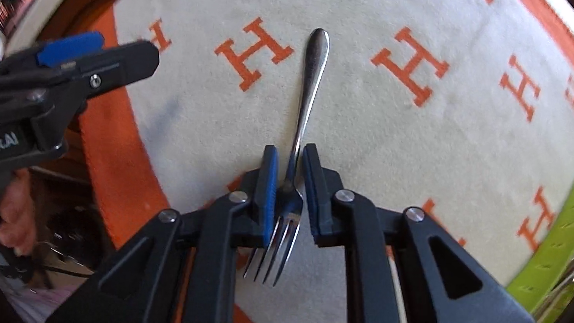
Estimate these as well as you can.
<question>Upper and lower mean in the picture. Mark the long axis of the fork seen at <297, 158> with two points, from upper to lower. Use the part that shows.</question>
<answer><317, 28> and <272, 286></answer>
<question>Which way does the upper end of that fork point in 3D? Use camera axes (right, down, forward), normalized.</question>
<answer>(0.18, -0.98, 0.11)</answer>
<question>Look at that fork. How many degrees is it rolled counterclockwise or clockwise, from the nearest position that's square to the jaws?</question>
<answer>13° CW.</answer>
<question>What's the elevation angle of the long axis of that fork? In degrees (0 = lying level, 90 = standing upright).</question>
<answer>1°.</answer>
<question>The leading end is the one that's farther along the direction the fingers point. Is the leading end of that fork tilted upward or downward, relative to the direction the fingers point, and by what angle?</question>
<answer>51° up.</answer>
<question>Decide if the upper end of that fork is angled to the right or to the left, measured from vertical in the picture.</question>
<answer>Right.</answer>
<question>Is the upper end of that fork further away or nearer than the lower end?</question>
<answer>Further away.</answer>
